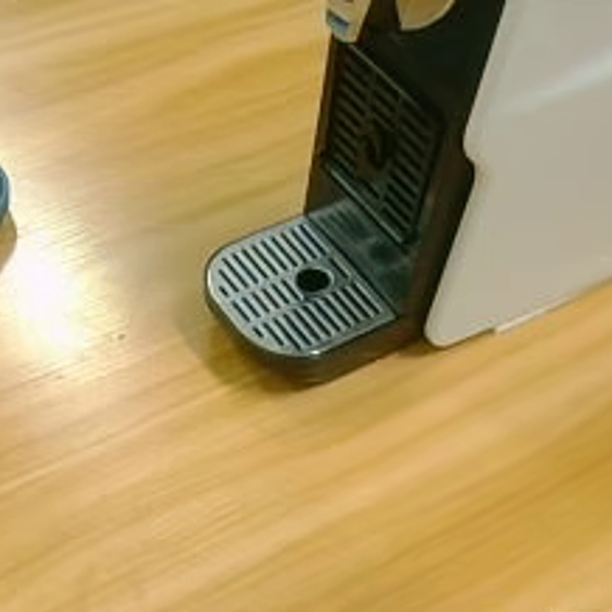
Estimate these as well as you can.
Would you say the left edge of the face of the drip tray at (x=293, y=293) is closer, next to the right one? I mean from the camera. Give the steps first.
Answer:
Normal (right, down, forward): x=0.15, y=-0.74, z=-0.66
Result: yes
